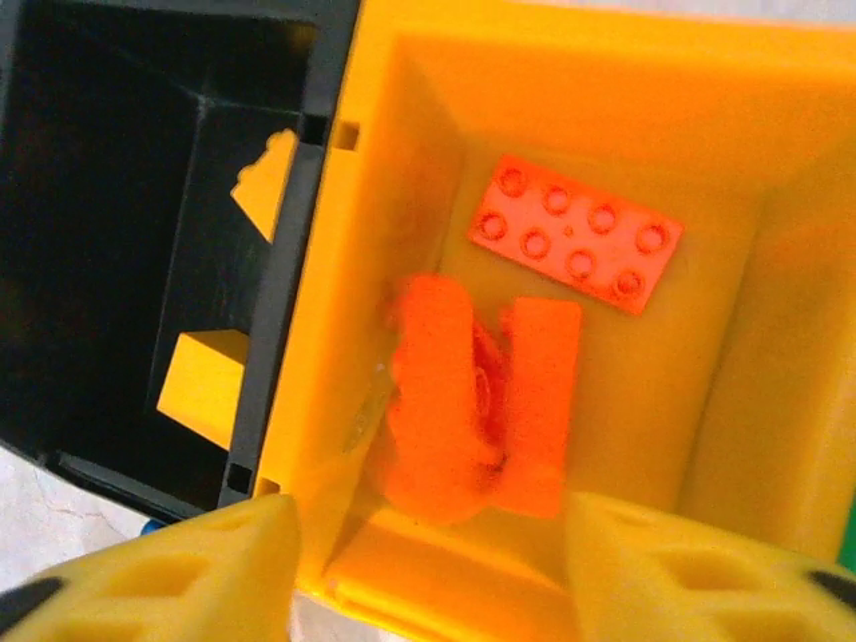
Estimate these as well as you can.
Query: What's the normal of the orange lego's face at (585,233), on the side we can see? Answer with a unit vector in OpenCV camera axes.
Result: (-0.29, 0.10, -0.95)
